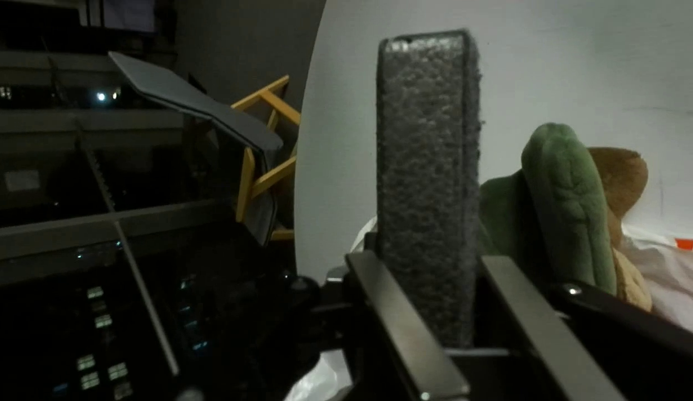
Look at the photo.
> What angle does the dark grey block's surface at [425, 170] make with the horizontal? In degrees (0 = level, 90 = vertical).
39°.
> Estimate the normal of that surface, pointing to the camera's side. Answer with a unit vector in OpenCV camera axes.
x=-0.21, y=0.03, z=-0.98
